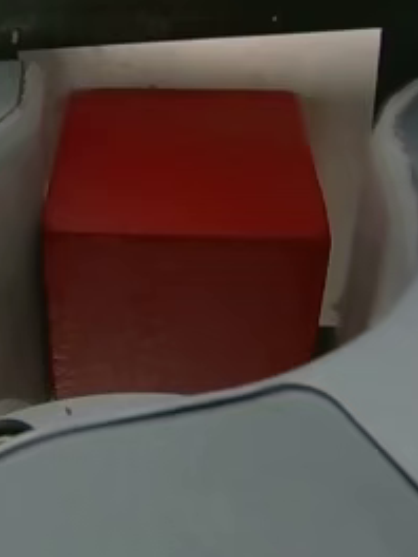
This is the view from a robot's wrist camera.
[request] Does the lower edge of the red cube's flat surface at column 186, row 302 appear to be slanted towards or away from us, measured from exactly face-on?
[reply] away
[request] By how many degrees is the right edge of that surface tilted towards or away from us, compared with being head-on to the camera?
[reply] 0°
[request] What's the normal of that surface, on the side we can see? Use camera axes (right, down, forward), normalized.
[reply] [0.03, 0.59, -0.80]
